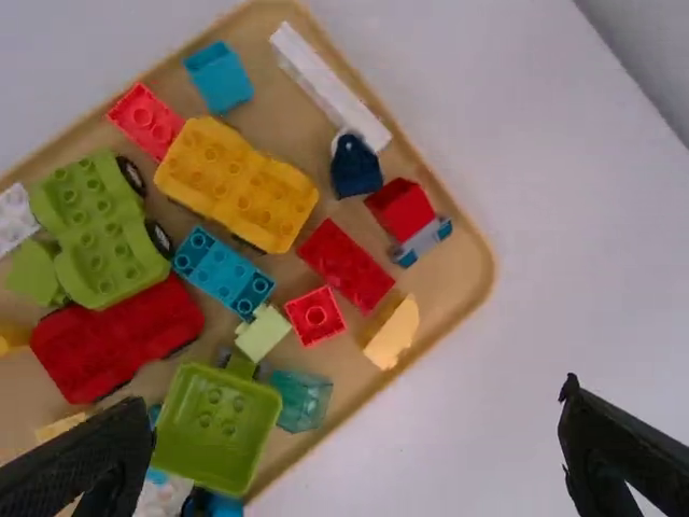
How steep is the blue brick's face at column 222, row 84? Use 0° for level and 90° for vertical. 34 degrees.
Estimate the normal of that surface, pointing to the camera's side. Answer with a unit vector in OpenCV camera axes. [0.33, 0.47, -0.82]
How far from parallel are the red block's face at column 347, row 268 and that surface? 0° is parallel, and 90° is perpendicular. 33 degrees.
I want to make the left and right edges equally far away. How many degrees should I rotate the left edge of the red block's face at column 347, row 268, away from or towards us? Turn it away from us by 6 degrees.
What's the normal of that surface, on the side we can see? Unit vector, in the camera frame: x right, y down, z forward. [0.09, -0.01, -1.00]
